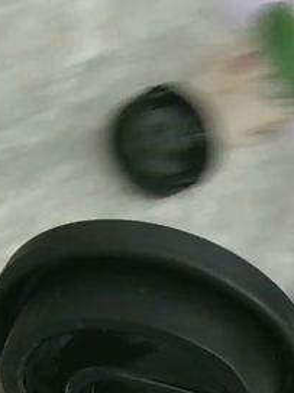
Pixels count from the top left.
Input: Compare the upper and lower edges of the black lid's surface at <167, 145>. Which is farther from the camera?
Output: Upper.
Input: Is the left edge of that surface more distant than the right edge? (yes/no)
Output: No.
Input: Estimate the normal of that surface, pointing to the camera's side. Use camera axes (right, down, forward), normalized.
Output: x=0.40, y=-0.16, z=-0.90
